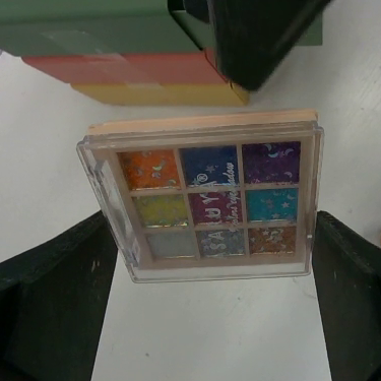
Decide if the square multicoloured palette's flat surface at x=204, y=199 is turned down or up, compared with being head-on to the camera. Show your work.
Normal (right, down, forward): (-0.08, 0.69, -0.72)
Result: down
